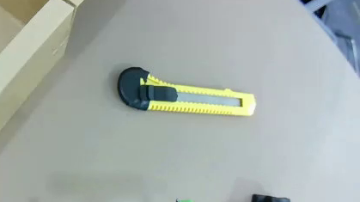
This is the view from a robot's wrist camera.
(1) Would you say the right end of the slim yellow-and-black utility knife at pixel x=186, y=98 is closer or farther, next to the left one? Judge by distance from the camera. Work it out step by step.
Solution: Ends: right x=255, y=108; left x=116, y=89
Axis, left to right (right, down, forward): x=0.88, y=0.11, z=0.46
Result: Farther.
